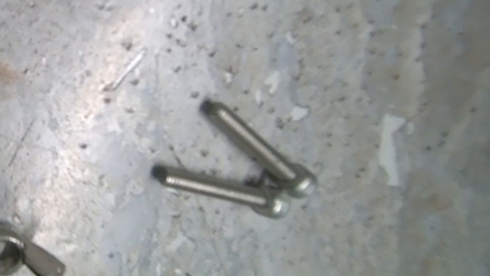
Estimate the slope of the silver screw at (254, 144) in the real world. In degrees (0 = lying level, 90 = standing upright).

5°

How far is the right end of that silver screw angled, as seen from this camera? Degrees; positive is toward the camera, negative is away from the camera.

-42

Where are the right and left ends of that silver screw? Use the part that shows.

(311, 194) and (205, 101)

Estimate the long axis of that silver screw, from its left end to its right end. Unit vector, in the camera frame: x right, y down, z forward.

[0.54, 0.54, 0.64]

